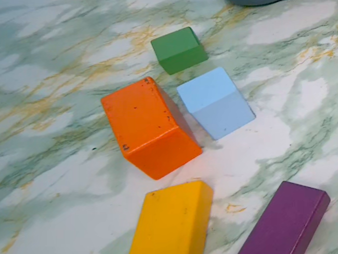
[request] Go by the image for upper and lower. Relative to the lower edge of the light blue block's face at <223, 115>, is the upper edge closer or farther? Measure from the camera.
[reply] Closer.
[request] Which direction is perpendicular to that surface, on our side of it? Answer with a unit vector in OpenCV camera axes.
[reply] (0.22, 0.60, -0.77)
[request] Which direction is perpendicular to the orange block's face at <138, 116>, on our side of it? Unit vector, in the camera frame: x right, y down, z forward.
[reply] (-0.50, -0.59, -0.64)
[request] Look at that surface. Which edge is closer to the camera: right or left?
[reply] Right.
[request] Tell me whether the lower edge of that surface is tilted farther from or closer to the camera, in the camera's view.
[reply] Closer.
